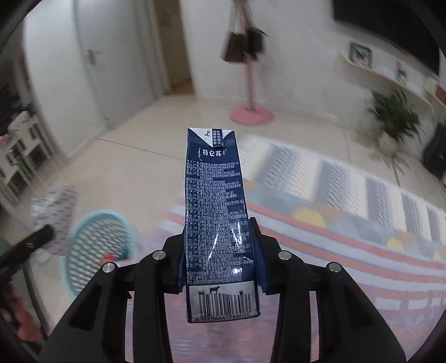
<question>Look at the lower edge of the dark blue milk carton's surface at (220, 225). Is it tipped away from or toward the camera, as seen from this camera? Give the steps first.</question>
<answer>Normal (right, down, forward): x=0.17, y=-0.50, z=-0.85
Result: Toward the camera.</answer>
